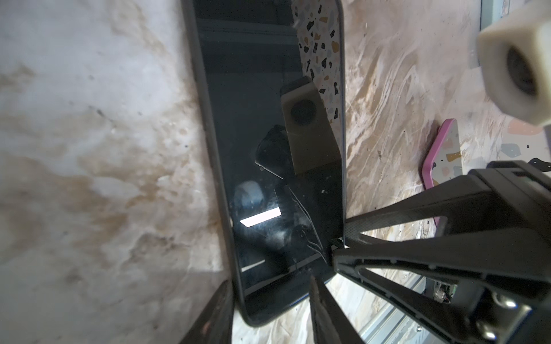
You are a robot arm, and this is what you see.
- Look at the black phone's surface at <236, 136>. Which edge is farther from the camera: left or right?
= Right
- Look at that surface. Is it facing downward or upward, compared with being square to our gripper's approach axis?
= Up
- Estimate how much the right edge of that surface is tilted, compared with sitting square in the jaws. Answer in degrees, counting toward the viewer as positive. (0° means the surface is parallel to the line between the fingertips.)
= -33
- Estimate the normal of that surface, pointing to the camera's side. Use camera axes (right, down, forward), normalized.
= x=0.57, y=0.08, z=-0.82
